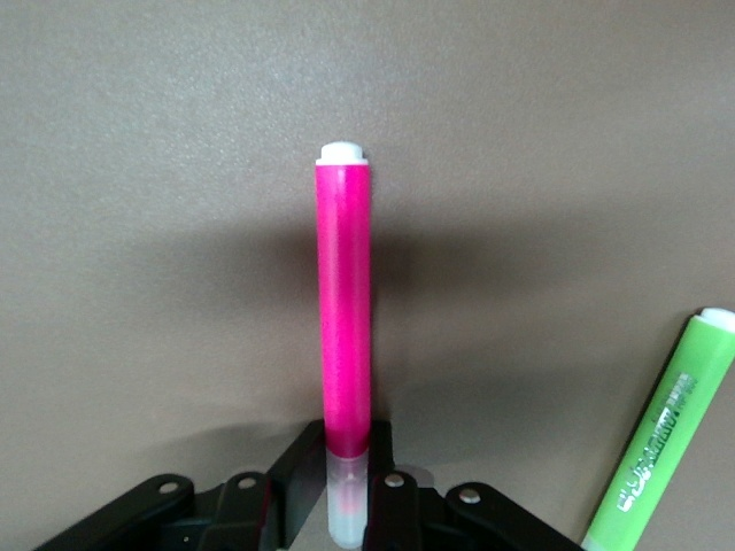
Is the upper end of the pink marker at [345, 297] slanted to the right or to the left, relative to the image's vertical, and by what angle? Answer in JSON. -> {"direction": "left", "degrees": 1}
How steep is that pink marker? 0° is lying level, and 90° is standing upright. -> 1 degree
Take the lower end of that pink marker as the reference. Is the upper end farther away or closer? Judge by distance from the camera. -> closer
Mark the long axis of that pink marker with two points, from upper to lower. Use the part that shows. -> [341, 141] and [348, 457]
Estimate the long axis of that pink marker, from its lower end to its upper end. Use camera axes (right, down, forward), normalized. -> (-0.01, -0.97, -0.23)
